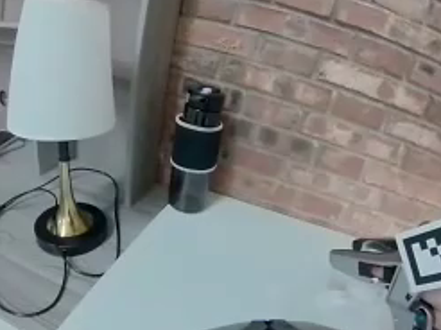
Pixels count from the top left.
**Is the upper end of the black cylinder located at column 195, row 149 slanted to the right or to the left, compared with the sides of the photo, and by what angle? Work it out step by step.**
Ends: upper column 208, row 85; lower column 184, row 212
Result: 11° right

